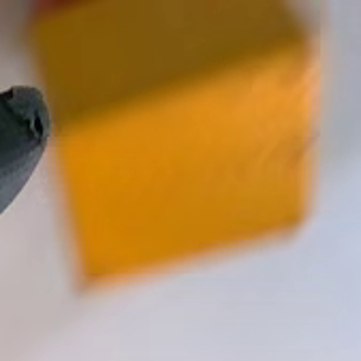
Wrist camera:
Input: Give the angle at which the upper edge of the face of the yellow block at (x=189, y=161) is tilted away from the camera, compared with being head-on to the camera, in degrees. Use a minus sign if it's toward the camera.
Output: -29
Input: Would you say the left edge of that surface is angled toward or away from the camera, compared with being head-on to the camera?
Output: Toward the camera
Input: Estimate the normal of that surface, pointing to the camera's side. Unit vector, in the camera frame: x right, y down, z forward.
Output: (0.17, 0.50, -0.85)
